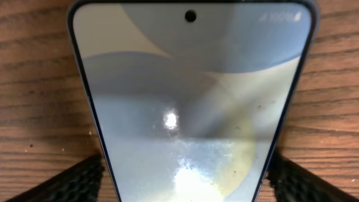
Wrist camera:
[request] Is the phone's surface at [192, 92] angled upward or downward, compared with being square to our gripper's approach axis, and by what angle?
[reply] 3 degrees down.
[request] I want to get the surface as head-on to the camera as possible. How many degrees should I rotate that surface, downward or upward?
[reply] Turn it 26 degrees up.
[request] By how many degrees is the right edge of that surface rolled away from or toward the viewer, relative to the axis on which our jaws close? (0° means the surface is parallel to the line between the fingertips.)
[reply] 2 degrees toward.
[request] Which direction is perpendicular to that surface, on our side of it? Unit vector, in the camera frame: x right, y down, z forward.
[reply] x=-0.03, y=0.48, z=-0.88
